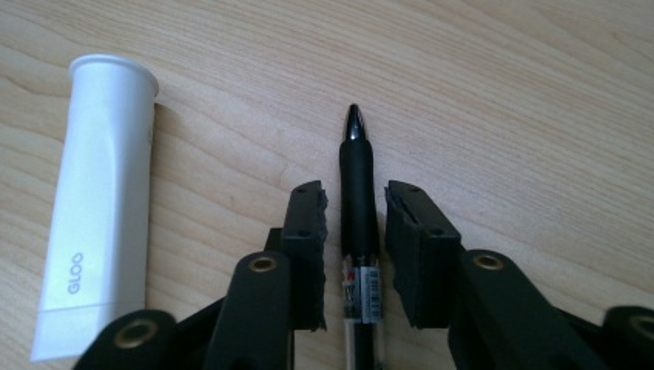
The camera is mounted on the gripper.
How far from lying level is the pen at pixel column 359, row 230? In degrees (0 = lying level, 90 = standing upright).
0 degrees
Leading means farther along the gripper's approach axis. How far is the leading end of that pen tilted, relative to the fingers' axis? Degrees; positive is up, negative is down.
52
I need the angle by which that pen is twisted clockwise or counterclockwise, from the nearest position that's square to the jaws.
counterclockwise by 1 degree
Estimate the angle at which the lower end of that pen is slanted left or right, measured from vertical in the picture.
right by 3 degrees
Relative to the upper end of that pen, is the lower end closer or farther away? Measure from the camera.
closer
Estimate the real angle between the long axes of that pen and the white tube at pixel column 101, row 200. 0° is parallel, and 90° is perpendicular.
5 degrees
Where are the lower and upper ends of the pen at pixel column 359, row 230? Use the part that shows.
column 365, row 369 and column 353, row 105
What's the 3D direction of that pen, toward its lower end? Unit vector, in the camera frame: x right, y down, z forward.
[0.01, 0.94, -0.35]
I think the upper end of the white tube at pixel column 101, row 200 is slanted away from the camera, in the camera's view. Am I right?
yes
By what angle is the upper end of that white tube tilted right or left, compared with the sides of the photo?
right by 7 degrees
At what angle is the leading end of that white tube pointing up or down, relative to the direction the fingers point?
up by 53 degrees
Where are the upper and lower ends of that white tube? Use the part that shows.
column 120, row 57 and column 81, row 354
